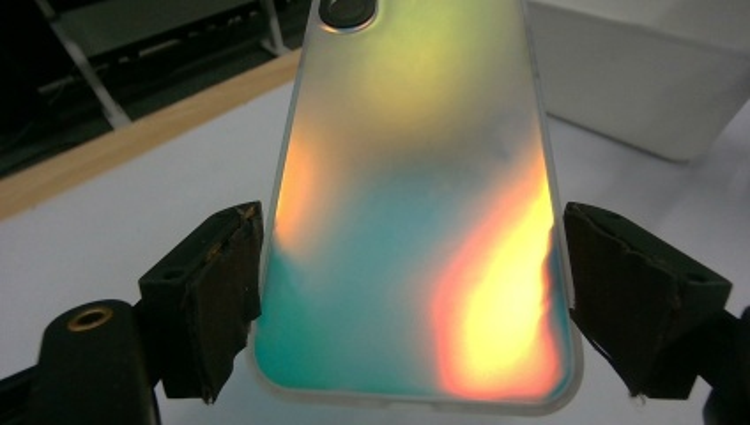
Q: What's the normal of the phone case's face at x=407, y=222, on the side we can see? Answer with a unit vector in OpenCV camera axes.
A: (-0.08, -0.38, -0.92)
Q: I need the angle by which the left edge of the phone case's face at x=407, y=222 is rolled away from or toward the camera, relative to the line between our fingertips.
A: Away by 4°.
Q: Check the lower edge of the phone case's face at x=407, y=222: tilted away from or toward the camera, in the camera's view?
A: Toward.
